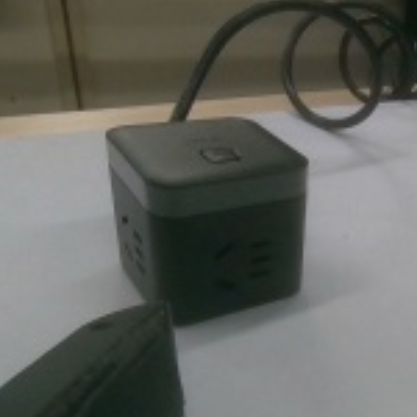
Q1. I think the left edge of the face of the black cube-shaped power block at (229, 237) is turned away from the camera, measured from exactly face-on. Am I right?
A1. No.

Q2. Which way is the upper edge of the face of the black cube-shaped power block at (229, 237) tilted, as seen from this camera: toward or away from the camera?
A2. Toward.

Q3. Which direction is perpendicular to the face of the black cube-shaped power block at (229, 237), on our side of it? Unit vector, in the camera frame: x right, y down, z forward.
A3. (0.36, 0.41, -0.84)

